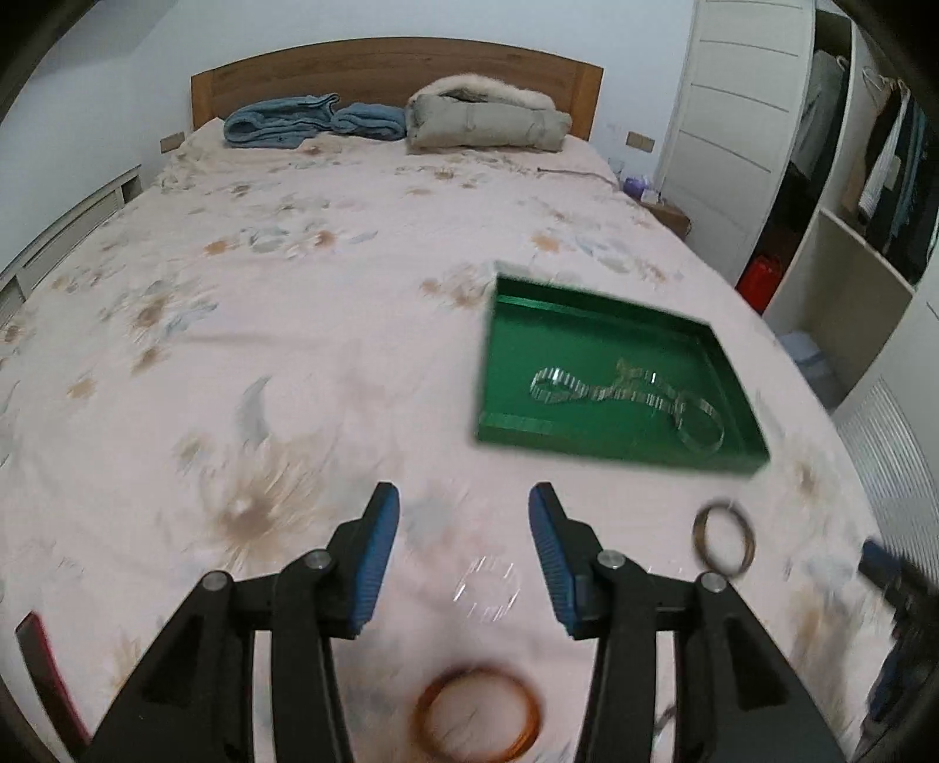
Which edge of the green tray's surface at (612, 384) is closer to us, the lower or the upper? Lower
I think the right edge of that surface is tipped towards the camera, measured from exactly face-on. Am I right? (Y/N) N
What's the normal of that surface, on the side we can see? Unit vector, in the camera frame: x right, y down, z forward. x=0.11, y=-0.68, z=-0.72
